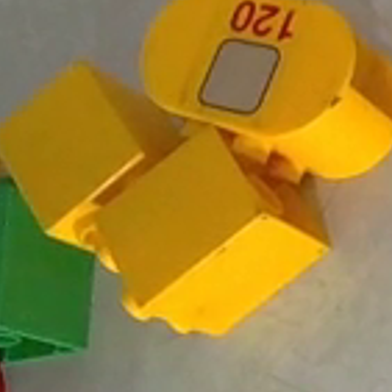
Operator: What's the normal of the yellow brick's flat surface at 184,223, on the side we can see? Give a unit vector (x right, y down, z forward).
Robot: [-0.58, -0.31, -0.75]
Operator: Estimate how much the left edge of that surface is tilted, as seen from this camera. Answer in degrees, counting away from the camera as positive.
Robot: 38
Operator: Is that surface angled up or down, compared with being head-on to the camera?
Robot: Up
